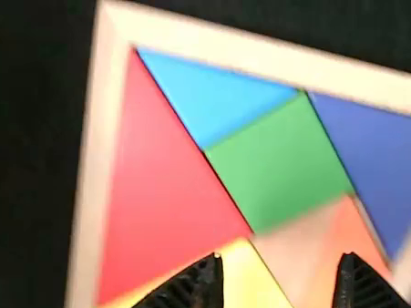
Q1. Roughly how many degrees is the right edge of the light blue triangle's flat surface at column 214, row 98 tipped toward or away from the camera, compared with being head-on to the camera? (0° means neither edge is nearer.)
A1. 5° toward the camera

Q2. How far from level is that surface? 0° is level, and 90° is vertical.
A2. 3°

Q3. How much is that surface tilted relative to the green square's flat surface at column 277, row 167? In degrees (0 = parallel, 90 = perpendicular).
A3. 4°

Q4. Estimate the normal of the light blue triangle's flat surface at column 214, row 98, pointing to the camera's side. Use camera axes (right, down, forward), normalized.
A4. x=-0.10, y=0.25, z=-0.96

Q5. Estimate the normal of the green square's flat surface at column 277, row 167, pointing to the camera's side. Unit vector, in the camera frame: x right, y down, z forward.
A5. x=-0.16, y=0.23, z=-0.96

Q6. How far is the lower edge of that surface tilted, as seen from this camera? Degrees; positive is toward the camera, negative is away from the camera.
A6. -15

